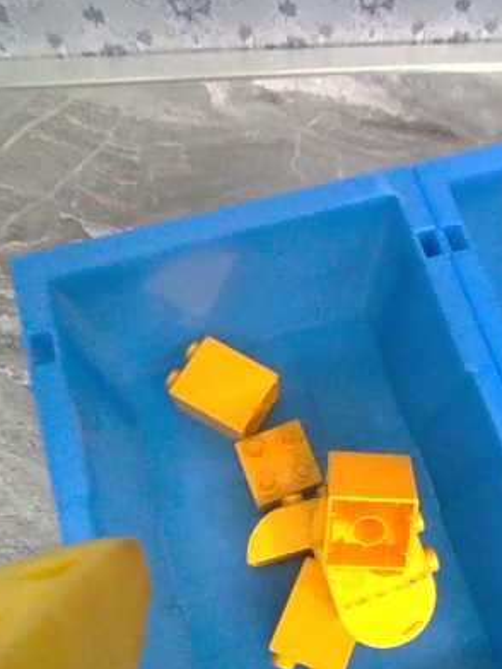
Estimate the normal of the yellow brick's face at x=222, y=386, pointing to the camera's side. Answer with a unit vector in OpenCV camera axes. x=-0.05, y=-0.37, z=-0.93
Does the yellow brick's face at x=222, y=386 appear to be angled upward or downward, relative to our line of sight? Upward.
